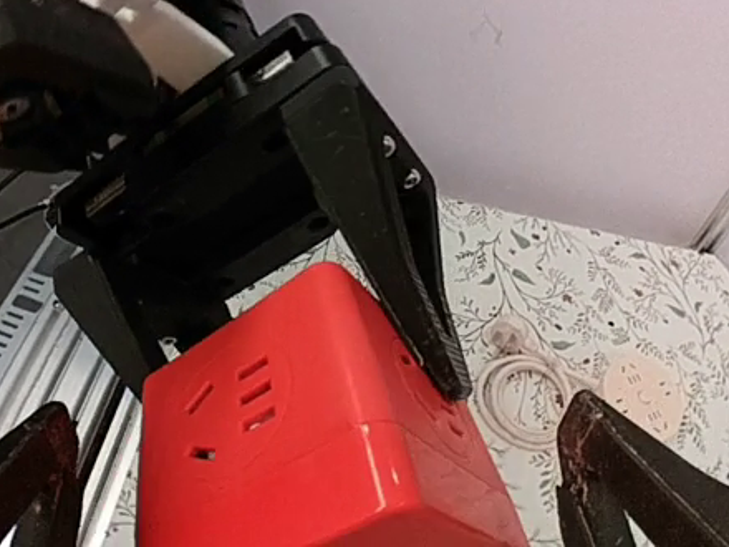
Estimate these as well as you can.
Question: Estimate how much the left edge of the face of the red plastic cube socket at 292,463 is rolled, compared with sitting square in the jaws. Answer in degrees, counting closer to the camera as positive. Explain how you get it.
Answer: Normal (right, down, forward): x=-0.56, y=-0.55, z=-0.62
Line between the fingertips: x=1.00, y=-0.03, z=0.08
Result: -36

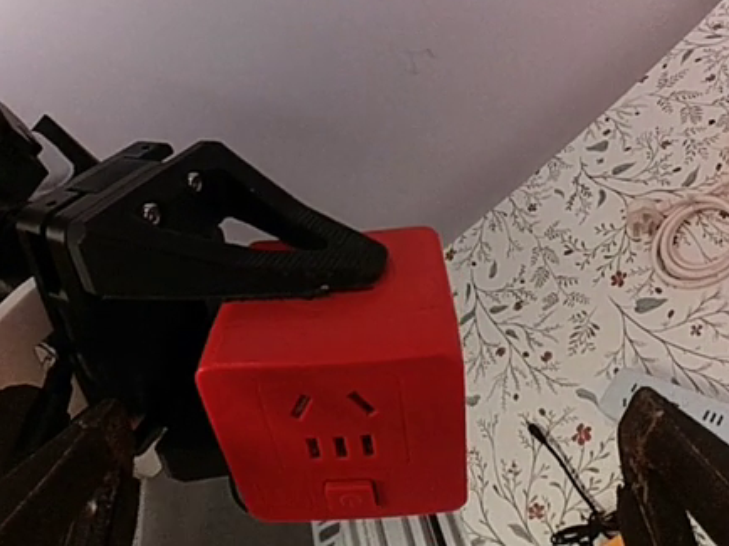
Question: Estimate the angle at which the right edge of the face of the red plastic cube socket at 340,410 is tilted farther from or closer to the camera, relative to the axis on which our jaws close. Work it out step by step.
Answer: Normal (right, down, forward): x=-0.02, y=0.50, z=-0.86
Line between the fingertips: x=1.00, y=-0.02, z=-0.02
Result: 1° closer.

